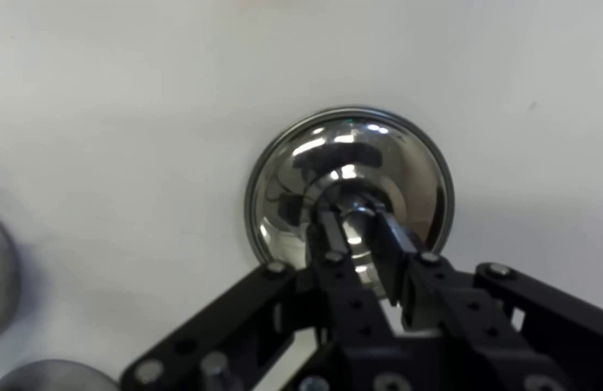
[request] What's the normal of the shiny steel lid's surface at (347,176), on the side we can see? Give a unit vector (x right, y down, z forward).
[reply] [0.00, 0.20, -0.98]
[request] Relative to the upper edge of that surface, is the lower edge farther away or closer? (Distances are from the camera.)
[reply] Farther away.
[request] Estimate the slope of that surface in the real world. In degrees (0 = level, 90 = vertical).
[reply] 1 degree.
